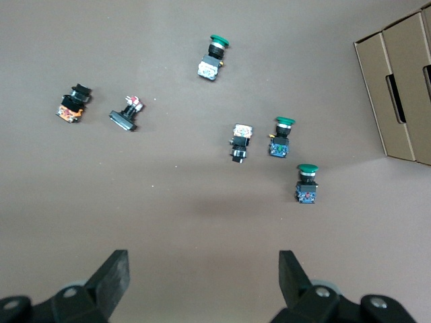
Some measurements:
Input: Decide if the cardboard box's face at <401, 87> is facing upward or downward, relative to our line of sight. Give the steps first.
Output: Normal (right, down, forward): x=-0.93, y=0.36, z=0.07
Result: Downward
